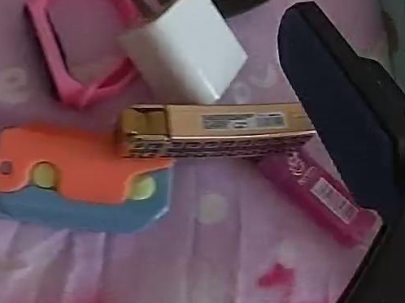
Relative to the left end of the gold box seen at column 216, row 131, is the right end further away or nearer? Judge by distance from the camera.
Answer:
further away
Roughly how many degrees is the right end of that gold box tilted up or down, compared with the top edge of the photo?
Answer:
2° up
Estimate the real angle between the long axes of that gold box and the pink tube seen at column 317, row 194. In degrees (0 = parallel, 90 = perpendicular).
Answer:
49°
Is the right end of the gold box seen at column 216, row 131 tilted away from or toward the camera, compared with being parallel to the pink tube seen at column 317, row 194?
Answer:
away
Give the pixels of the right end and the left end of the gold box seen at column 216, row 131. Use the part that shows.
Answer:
column 315, row 124 and column 116, row 131
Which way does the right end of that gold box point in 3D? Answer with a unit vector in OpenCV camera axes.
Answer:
x=0.93, y=-0.01, z=0.37
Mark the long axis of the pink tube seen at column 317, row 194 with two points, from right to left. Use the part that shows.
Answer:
column 368, row 240 and column 267, row 147
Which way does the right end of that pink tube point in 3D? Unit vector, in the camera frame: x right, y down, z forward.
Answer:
x=0.69, y=0.72, z=0.06
